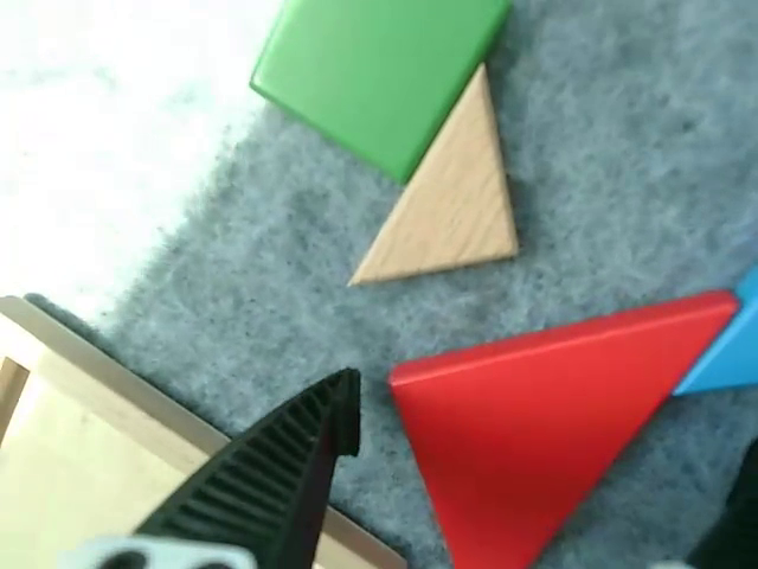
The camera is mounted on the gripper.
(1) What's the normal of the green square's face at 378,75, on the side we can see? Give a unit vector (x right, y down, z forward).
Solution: x=-0.20, y=0.31, z=-0.93
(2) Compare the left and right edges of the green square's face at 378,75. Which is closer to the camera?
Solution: right
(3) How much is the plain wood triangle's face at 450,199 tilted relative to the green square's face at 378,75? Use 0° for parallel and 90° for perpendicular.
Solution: 2 deg
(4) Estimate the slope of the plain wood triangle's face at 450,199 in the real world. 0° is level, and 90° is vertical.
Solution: 2 deg
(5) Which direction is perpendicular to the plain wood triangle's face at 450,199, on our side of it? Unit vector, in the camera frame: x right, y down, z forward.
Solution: x=-0.19, y=0.27, z=-0.94
